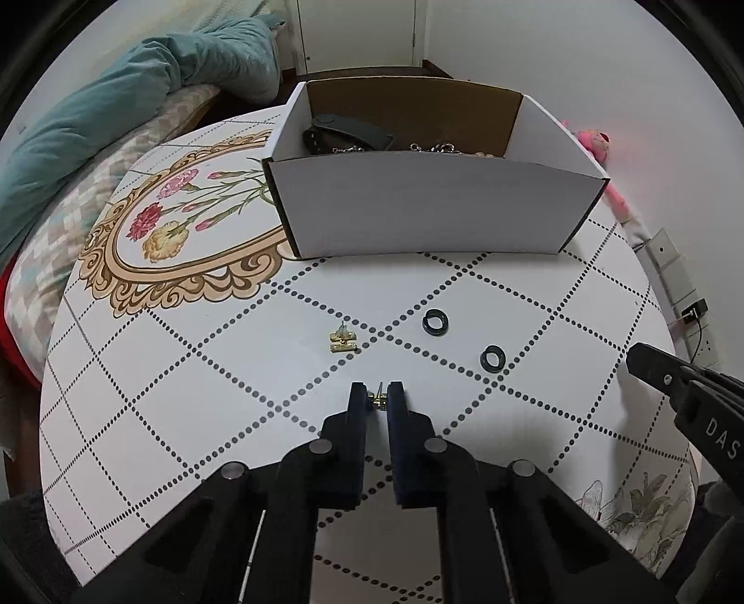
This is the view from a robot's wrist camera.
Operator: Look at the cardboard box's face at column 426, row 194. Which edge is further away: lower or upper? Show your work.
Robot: Normal (right, down, forward): (0.05, 0.88, -0.46)
Result: lower
